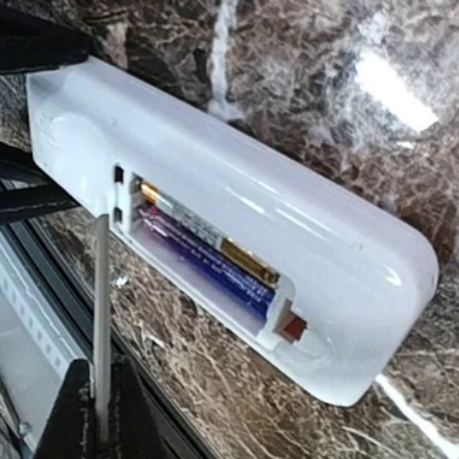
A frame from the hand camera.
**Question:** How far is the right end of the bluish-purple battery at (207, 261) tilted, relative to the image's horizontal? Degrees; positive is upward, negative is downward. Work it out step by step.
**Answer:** Ends: right (271, 309); left (144, 212)
Result: -37

